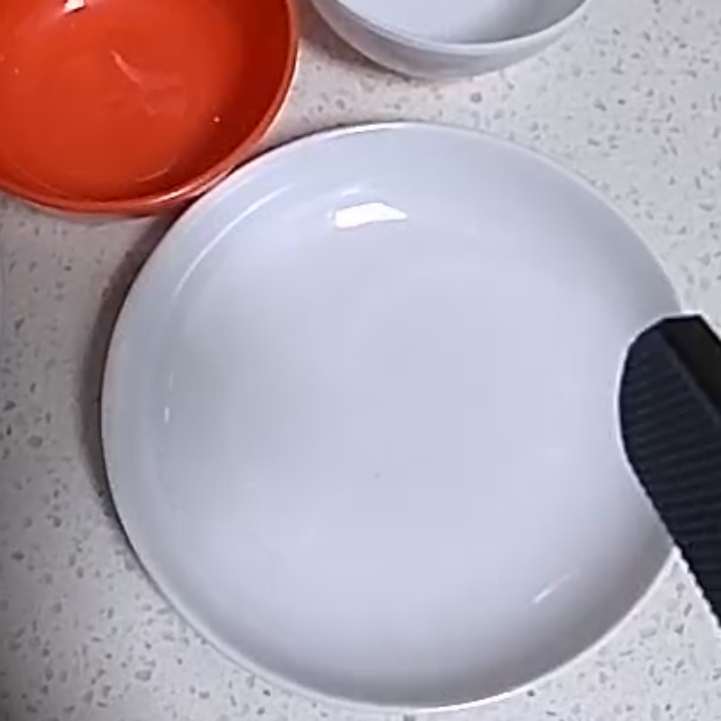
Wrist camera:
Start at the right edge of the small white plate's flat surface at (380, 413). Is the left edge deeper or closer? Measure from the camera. Closer.
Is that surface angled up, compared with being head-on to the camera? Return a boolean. True
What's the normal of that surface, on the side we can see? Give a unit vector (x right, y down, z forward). [0.13, -0.25, -0.96]
